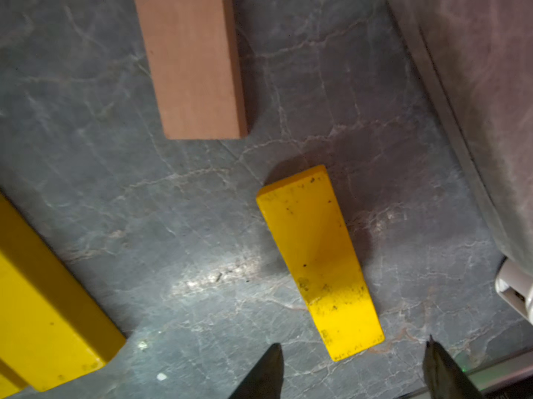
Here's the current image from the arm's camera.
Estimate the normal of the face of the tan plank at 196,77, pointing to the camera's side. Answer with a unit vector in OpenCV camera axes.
(-0.16, 0.25, -0.96)
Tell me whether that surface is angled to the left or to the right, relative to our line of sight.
left
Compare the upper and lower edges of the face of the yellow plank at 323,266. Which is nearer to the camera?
upper
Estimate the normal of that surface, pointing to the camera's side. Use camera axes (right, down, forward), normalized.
(-0.16, 0.27, -0.95)
